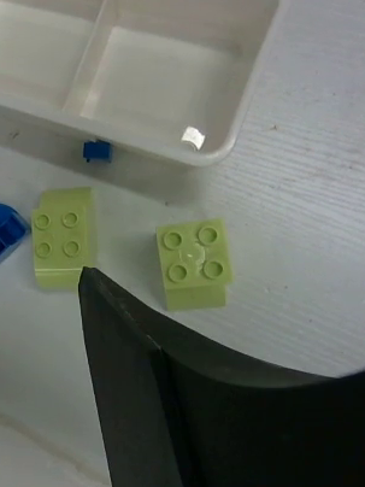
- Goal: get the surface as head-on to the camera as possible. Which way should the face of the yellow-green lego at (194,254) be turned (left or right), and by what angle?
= turn it 2 deg left
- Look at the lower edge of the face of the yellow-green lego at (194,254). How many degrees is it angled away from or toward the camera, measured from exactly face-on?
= 1 deg toward
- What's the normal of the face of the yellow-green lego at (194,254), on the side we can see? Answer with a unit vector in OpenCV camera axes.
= [0.01, -0.04, -1.00]
